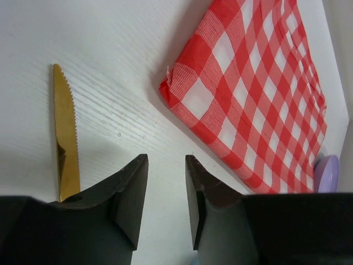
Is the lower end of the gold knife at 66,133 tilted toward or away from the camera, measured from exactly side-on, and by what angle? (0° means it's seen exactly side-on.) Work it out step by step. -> Ends: lower 71,199; upper 61,64
Axis, upper to lower (right, down, forward): x=-0.02, y=0.99, z=0.17
Result: Away by 10 degrees.
